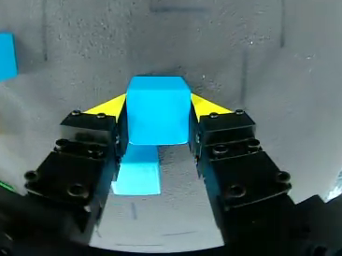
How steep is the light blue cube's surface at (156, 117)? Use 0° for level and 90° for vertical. 5°.
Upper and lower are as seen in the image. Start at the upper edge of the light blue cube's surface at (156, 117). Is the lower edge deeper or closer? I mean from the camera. Deeper.
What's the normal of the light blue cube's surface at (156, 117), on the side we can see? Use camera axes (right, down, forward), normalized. (0.10, 0.43, -0.90)
